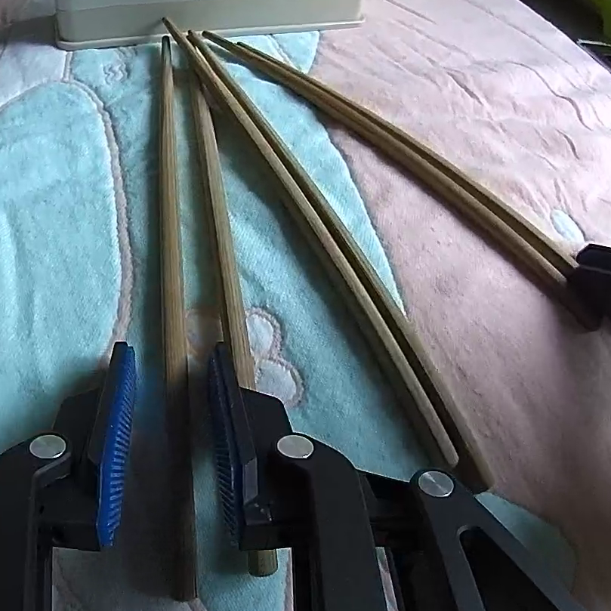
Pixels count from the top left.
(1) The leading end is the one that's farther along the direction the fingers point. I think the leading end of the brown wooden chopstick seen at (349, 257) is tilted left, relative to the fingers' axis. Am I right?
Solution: yes
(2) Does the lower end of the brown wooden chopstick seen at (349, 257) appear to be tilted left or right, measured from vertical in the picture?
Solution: right
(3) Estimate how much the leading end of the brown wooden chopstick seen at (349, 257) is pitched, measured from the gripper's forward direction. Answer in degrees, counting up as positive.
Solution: 39
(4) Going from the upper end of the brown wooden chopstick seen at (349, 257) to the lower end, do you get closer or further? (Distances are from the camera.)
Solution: closer
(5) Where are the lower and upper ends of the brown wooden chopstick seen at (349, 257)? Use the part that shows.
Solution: (478, 495) and (189, 33)
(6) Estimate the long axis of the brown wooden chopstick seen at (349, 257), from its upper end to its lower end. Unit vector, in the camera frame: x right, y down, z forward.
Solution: (0.46, 0.83, -0.33)
